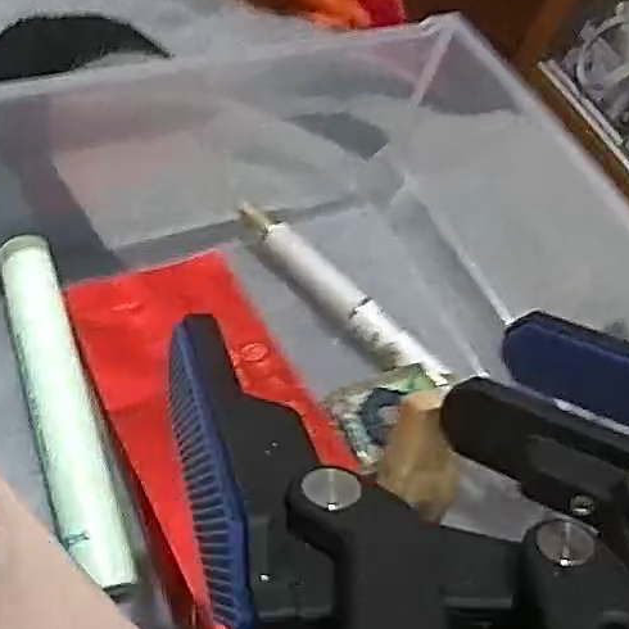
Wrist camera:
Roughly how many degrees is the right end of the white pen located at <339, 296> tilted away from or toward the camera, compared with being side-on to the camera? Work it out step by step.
Ends: right <438, 387>; left <238, 207>
Axis, left to right (right, down, forward): (0.73, 0.67, -0.15)
Result: 8° toward.
